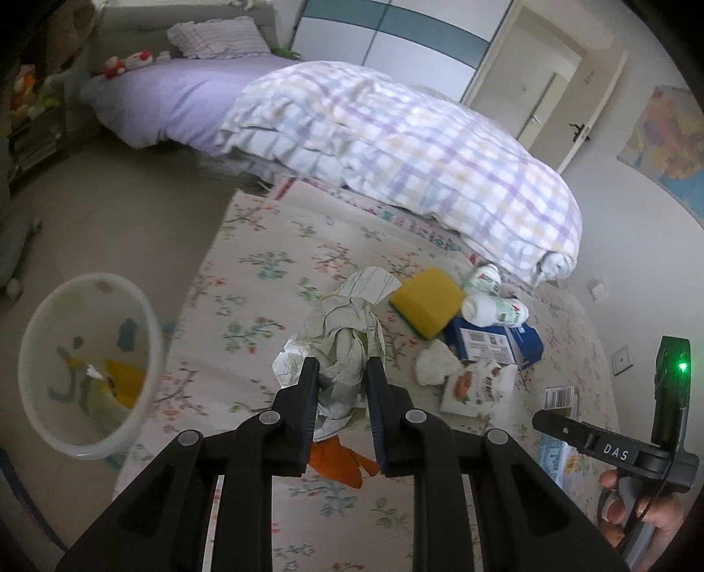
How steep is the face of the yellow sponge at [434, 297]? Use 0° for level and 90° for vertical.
1°
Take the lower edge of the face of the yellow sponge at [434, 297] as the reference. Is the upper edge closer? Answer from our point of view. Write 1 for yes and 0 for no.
0
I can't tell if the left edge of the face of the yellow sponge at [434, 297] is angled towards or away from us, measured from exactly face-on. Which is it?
towards
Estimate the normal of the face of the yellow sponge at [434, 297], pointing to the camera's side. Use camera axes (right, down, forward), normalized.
[0.34, -0.60, -0.72]
